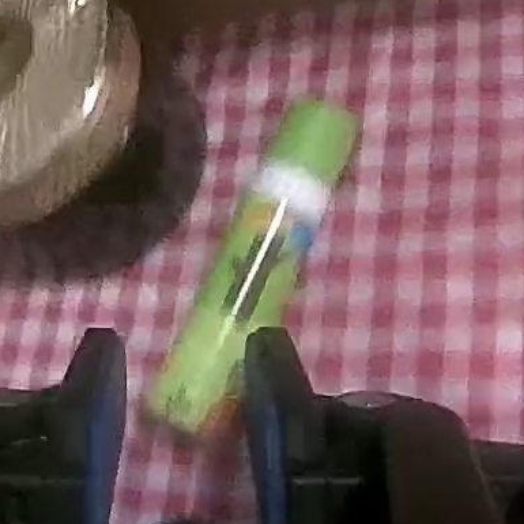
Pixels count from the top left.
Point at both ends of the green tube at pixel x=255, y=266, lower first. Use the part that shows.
x=170, y=428 and x=338, y=102
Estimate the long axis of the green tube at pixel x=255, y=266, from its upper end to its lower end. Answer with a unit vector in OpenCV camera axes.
x=-0.45, y=0.88, z=-0.18
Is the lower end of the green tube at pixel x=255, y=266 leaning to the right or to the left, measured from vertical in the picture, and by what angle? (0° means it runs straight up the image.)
27 degrees to the left
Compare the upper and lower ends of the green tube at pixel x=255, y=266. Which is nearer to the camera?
The lower end
